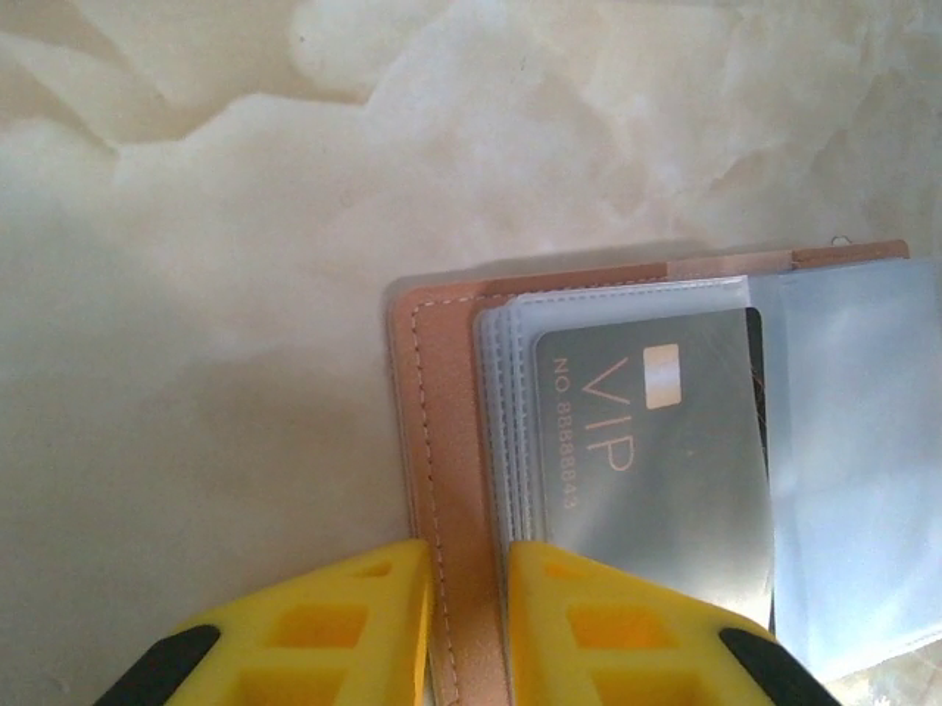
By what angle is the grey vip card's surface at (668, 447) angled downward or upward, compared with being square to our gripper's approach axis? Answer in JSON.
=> {"direction": "up", "degrees": 23}
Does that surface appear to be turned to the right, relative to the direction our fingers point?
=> yes
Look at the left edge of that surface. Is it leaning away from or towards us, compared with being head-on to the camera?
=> towards
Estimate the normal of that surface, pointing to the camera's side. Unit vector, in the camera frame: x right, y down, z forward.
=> (0.47, 0.03, -0.88)
